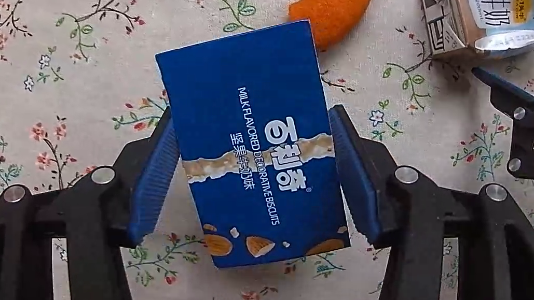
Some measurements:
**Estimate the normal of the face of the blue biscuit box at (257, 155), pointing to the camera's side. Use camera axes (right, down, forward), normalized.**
[-0.04, 0.28, -0.96]

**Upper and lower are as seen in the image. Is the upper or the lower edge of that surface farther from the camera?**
Lower

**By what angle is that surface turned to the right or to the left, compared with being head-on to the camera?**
Left by 4°

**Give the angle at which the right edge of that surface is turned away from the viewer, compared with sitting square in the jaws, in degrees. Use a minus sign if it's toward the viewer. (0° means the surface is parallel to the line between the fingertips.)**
-5

